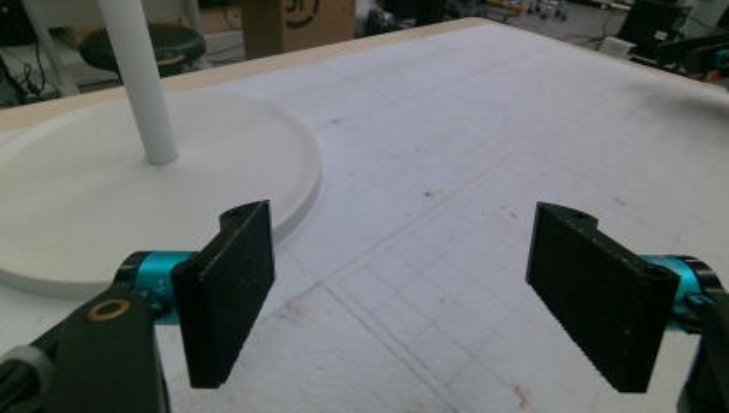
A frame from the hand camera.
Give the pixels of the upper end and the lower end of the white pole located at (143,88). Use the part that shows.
(119,0) and (164,163)
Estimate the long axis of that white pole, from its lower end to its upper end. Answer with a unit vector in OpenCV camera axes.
[0.09, -0.78, -0.62]
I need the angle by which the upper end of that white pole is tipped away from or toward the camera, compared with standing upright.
away by 2 deg
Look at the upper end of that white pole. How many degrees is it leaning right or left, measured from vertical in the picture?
left by 16 deg
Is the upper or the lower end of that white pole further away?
lower
